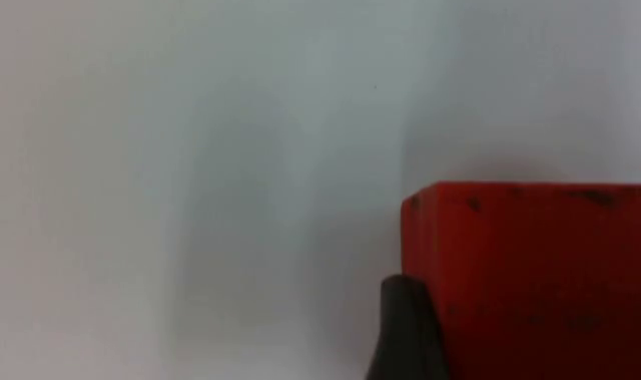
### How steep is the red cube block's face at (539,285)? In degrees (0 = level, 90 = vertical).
9 degrees

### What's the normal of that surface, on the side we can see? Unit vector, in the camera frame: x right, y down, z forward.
(-0.18, -0.12, -0.98)

